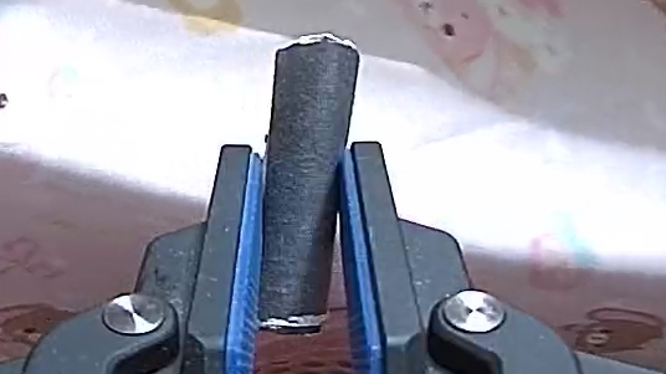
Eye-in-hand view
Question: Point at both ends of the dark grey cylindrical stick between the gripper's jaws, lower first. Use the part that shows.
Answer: x=290, y=333 and x=314, y=33

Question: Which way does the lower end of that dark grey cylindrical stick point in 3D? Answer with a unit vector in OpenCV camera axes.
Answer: (-0.06, 0.98, -0.21)

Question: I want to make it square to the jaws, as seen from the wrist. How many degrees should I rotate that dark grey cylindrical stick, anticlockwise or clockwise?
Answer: turn it 6° anticlockwise

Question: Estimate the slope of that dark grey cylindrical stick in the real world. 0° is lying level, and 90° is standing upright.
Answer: 14°

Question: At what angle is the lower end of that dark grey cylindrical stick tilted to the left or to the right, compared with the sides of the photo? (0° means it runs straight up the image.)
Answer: 5° left

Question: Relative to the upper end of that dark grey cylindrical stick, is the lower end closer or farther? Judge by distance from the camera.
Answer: closer

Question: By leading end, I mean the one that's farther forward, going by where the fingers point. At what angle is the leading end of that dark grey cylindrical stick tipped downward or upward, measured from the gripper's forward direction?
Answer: 47° up

